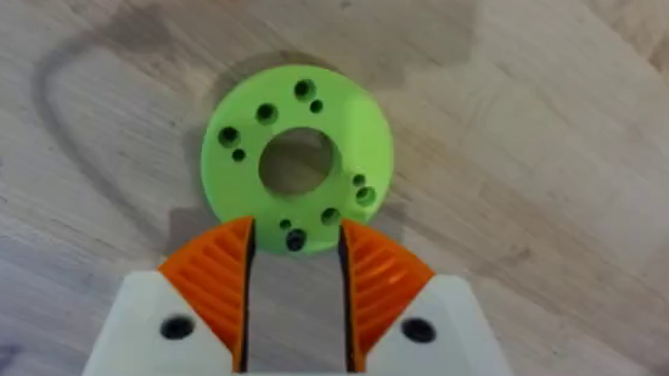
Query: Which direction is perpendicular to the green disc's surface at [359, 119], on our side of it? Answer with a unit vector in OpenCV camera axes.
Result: x=0.22, y=0.33, z=-0.92
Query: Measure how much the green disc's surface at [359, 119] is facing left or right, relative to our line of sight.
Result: right by 16 deg
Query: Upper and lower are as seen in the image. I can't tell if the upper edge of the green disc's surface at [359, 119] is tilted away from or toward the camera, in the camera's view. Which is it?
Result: toward
